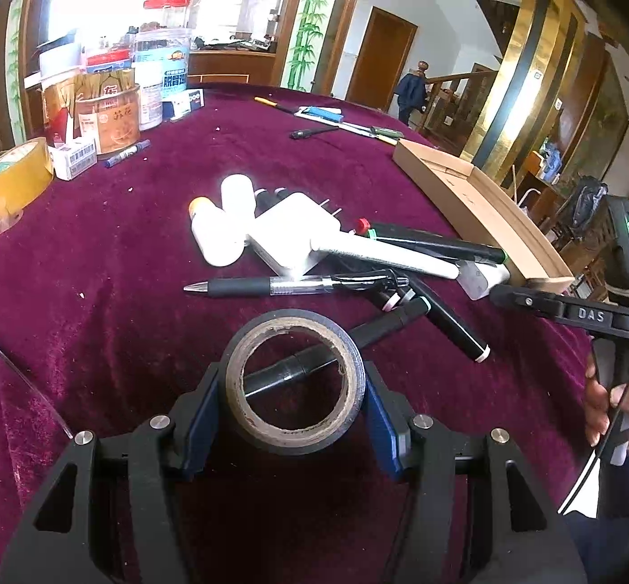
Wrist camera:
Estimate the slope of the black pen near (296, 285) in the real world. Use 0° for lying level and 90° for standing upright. 7°
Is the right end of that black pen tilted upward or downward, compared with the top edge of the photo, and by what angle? 3° upward
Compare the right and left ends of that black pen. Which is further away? The right end
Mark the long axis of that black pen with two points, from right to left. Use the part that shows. (408, 278) and (183, 292)
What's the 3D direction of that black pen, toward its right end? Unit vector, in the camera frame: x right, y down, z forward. (0.97, -0.06, 0.22)
